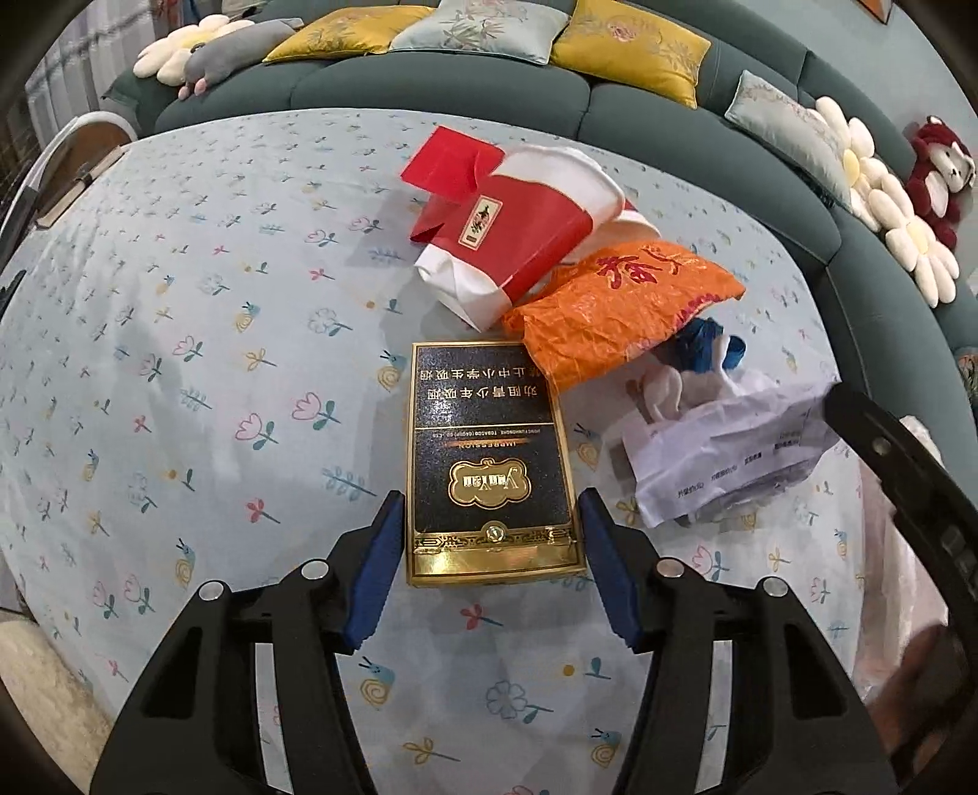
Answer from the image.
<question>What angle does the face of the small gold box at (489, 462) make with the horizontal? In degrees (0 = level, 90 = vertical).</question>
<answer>5°.</answer>
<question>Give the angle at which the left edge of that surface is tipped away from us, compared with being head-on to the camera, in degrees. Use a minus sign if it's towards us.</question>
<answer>-3</answer>
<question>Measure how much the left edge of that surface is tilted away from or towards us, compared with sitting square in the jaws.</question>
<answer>2° towards.</answer>
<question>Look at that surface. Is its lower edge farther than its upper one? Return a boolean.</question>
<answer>False</answer>
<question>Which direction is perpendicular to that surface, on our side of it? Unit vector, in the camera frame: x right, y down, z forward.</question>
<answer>(0.04, -0.52, -0.85)</answer>
